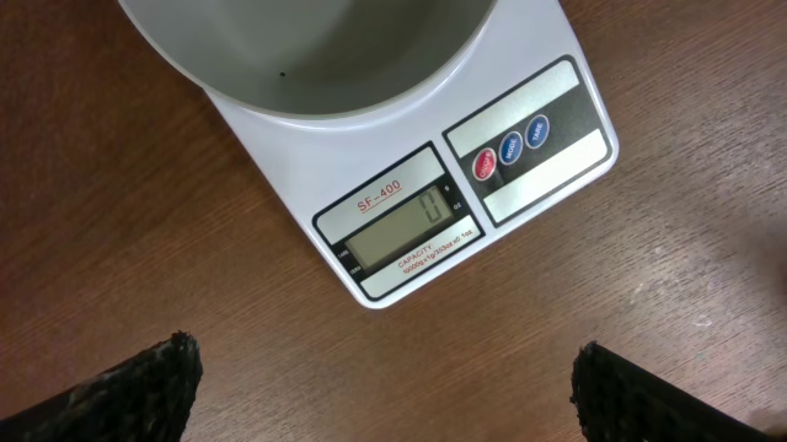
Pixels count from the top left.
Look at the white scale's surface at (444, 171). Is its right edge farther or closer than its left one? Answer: farther
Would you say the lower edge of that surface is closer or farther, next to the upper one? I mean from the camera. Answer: farther
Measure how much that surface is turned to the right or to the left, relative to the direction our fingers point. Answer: right by 5 degrees
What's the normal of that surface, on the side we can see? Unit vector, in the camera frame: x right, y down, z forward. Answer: x=0.09, y=0.28, z=-0.96
